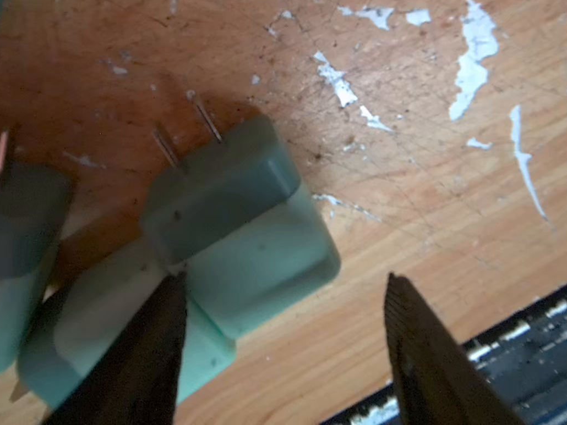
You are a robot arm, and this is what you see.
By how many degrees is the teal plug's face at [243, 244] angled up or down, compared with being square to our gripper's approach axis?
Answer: 11° up
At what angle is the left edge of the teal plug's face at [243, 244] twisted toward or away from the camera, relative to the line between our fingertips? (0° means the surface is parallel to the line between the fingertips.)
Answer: 10° toward
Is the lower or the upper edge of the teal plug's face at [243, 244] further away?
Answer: lower
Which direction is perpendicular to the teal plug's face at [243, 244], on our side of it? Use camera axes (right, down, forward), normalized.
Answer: [0.18, 0.55, -0.82]
